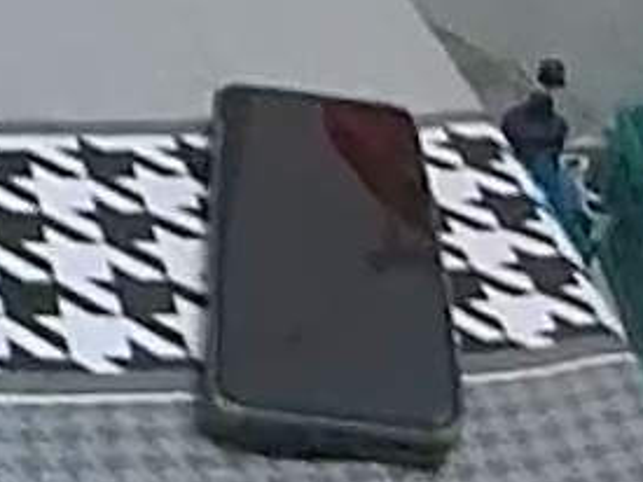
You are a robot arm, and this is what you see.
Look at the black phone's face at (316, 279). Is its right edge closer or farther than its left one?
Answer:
farther
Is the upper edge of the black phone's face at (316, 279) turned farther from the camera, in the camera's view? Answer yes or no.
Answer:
yes
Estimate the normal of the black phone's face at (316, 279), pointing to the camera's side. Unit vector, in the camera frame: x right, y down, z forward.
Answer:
x=0.23, y=-0.78, z=-0.59
